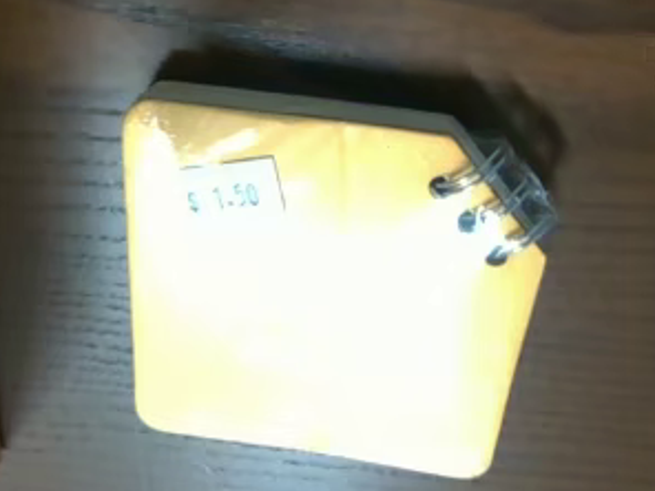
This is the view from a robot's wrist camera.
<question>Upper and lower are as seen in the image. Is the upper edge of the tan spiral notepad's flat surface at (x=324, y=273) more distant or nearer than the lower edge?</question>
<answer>nearer</answer>
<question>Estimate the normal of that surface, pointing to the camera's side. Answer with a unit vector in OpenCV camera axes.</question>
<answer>x=-0.11, y=0.51, z=-0.86</answer>
